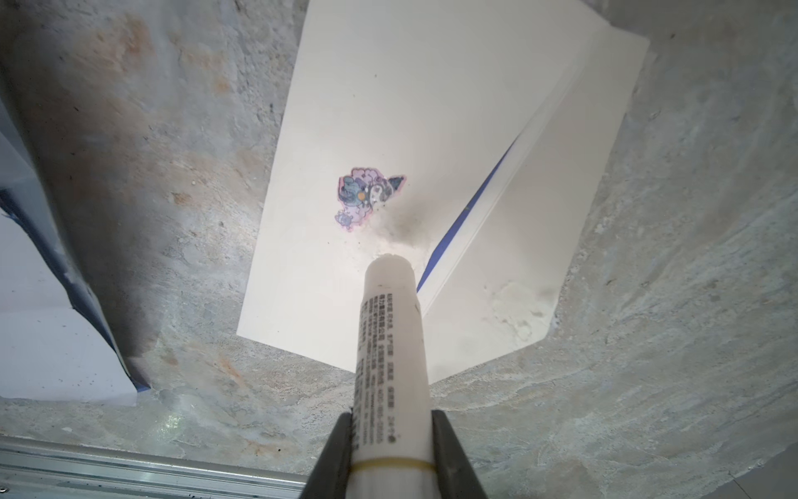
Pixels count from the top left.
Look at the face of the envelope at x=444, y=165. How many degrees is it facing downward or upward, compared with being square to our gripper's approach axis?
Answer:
Downward by 5 degrees
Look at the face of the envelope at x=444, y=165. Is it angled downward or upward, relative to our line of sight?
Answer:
Downward
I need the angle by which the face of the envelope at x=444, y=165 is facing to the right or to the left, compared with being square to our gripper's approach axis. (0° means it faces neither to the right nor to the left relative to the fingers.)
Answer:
0 degrees
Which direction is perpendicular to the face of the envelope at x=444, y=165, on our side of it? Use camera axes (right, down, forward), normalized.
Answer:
(0.06, 0.47, -0.88)
